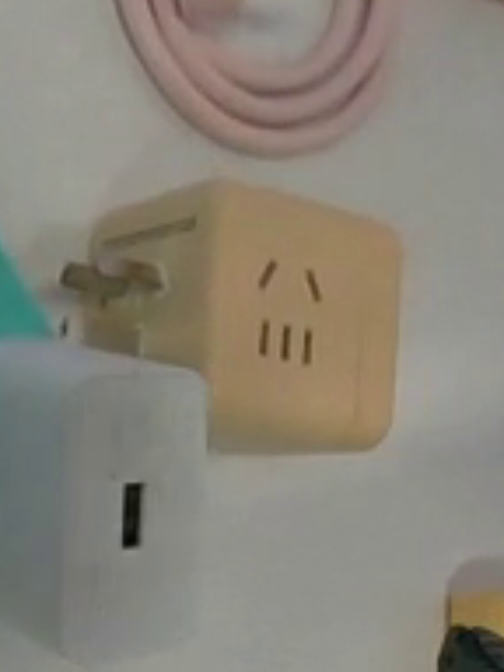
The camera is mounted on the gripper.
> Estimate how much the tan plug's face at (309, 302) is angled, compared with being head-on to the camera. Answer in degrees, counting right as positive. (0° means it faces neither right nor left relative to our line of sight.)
40
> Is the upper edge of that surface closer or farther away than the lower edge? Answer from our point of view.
farther away
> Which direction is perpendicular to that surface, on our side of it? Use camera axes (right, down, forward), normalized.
x=0.61, y=-0.10, z=-0.79
